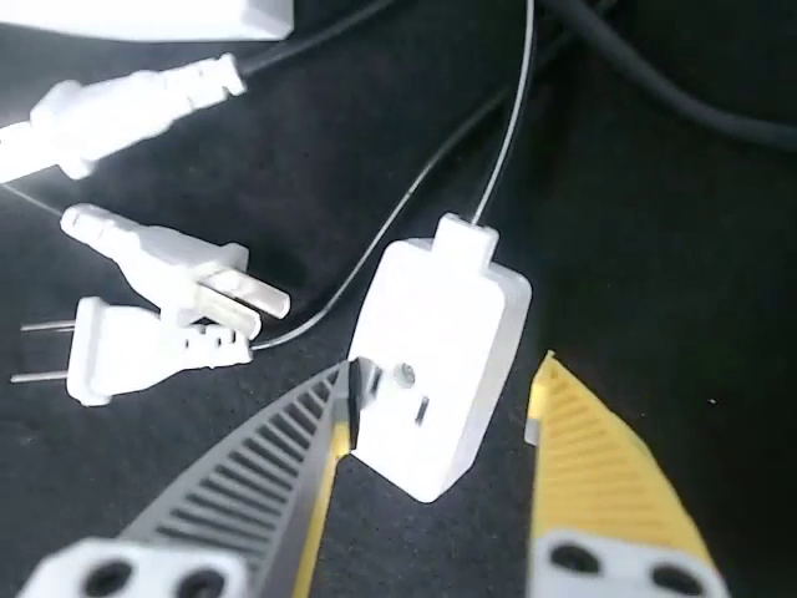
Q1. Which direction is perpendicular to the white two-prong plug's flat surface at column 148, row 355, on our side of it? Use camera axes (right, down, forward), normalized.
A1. [-0.01, 0.33, -0.94]

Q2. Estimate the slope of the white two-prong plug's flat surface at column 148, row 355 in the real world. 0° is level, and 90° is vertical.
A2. 3 deg

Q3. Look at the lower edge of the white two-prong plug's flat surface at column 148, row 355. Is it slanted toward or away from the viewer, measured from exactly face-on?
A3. away from the viewer

